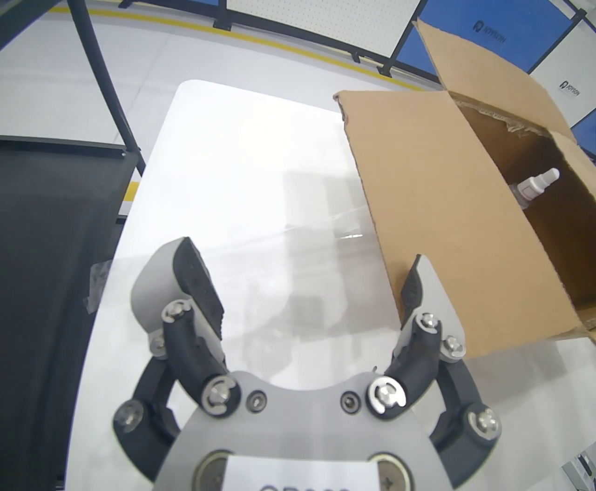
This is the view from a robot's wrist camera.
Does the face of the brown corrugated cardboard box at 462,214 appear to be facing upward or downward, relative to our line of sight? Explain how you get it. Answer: Normal (right, down, forward): x=0.06, y=-0.39, z=-0.92
Result: up
